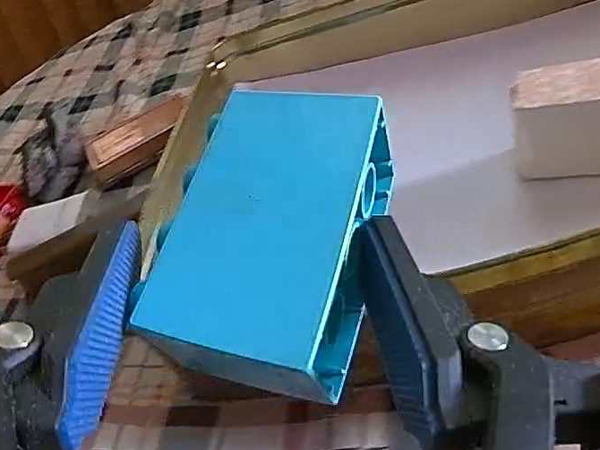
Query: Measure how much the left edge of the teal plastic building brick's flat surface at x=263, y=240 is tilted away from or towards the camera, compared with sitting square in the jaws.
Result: 16 degrees away from the camera
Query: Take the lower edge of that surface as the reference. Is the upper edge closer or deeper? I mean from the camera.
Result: deeper
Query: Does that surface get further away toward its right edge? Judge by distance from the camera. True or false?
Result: false
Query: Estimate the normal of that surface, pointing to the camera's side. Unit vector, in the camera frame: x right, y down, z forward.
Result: x=-0.19, y=-0.50, z=-0.84
